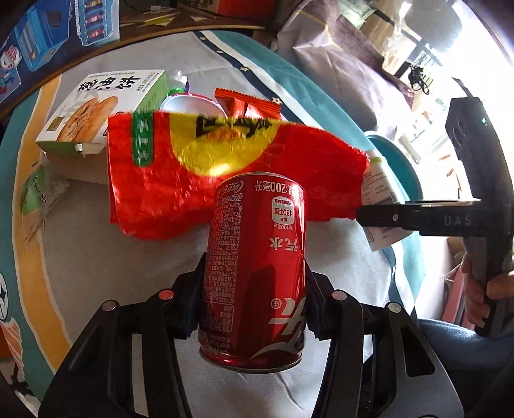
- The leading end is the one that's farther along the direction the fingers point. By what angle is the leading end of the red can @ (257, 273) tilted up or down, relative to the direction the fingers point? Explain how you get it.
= Ends: upper (262, 172); lower (250, 372)
Axis, lower to upper (right, down, forward): (0.05, -0.93, 0.35)
Fingers: (-0.04, -0.27, 0.96)
Result: Up by 54°
